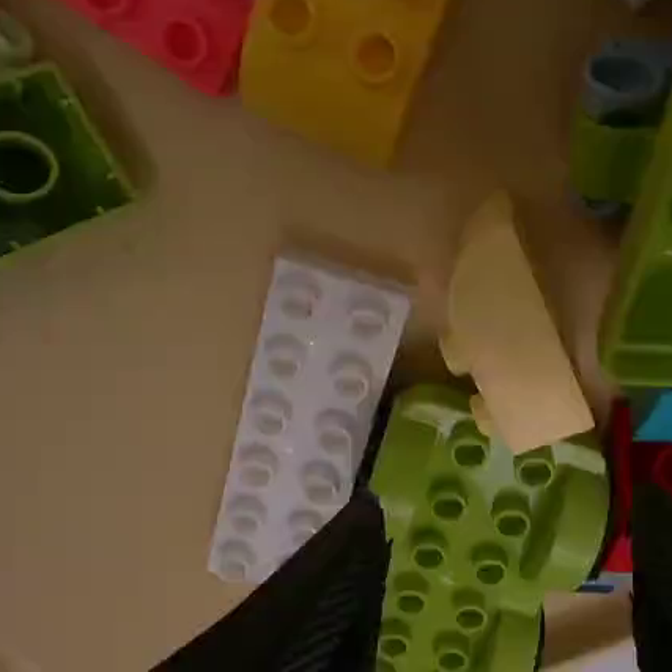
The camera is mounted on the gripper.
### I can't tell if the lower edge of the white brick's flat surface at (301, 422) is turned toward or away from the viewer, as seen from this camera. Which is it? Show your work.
Normal (right, down, forward): x=-0.31, y=0.35, z=-0.88
Result: away from the viewer

